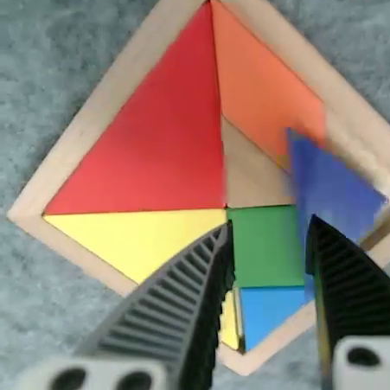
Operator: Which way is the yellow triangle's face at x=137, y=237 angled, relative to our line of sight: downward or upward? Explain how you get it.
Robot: Normal (right, down, forward): (-0.20, 0.42, -0.89)
Result: Down.
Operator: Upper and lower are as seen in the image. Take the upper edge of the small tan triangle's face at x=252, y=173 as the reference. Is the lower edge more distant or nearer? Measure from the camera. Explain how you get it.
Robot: Normal (right, down, forward): (-0.20, 0.40, -0.90)
Result: More distant.
